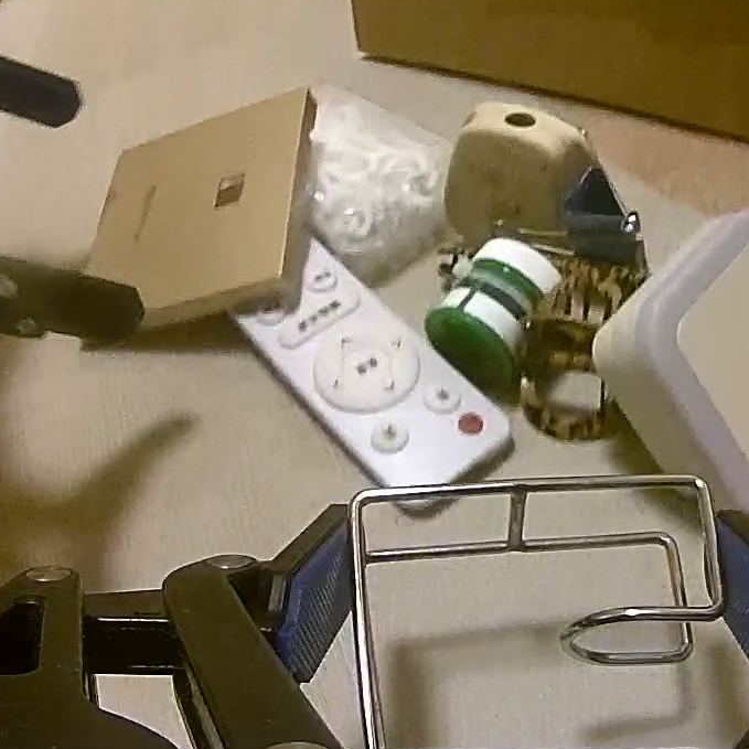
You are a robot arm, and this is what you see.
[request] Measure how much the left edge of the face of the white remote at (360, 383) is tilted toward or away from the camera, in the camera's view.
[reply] 11° away.
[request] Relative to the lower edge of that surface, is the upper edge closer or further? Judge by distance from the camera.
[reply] Further.
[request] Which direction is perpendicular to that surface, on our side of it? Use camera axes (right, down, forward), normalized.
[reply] [-0.15, -0.55, -0.82]
